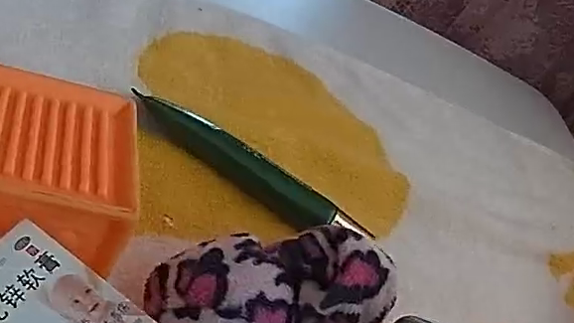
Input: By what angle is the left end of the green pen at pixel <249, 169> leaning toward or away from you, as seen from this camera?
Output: 3 degrees toward.
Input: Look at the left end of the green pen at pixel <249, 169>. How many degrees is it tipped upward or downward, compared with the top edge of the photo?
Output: 32 degrees up.
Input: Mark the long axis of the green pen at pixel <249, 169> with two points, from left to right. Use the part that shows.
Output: <129, 95> and <366, 246>
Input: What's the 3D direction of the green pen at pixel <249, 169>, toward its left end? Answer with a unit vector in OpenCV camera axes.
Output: (-0.84, -0.53, -0.10)
